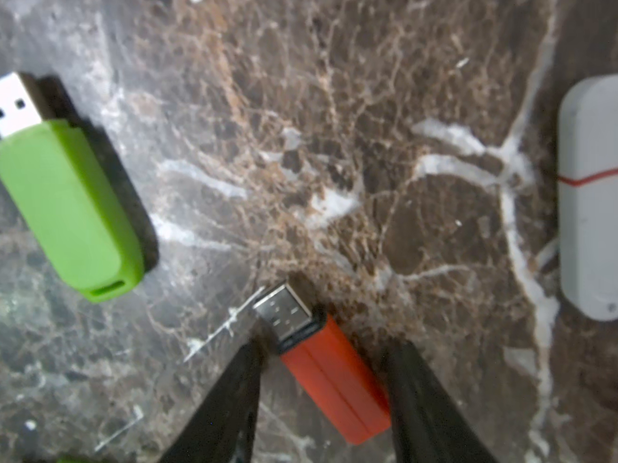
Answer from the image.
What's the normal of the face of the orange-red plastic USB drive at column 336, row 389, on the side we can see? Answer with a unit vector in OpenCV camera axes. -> x=-0.07, y=0.40, z=-0.91
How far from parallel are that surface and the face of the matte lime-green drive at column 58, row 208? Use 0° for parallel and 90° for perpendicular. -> 1 deg
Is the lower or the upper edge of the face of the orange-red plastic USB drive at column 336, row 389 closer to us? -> the upper edge
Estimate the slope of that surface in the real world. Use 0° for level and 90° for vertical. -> 1 deg
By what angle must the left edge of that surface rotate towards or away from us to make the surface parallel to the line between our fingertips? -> turn it towards us by 1 deg
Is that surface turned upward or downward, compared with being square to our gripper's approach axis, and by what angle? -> upward by 12 deg
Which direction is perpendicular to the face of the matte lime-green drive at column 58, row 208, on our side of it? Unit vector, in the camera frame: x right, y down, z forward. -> x=-0.06, y=0.38, z=-0.92
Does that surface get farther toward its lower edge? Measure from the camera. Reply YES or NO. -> YES
